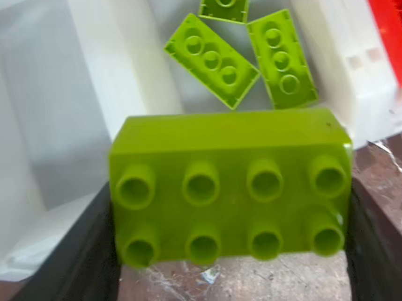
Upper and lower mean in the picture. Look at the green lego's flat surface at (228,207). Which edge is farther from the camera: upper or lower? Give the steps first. Normal (right, down, forward): (-0.04, 0.48, -0.87)
Result: the lower edge
